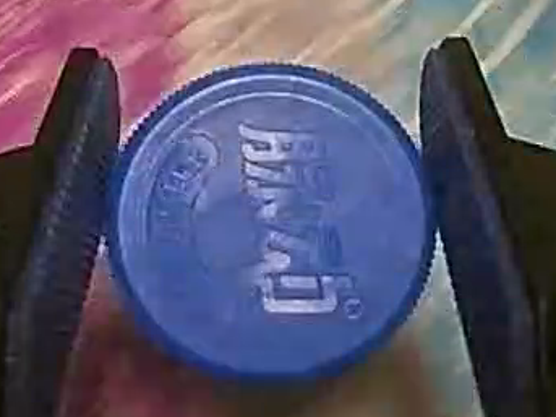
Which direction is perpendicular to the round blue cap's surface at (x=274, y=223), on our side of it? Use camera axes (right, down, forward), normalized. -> (-0.02, -0.06, -1.00)
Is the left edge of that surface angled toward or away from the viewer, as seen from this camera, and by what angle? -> 1° away
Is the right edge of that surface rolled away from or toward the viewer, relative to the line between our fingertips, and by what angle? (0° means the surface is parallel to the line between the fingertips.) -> 2° toward
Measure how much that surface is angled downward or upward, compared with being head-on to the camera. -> 3° up
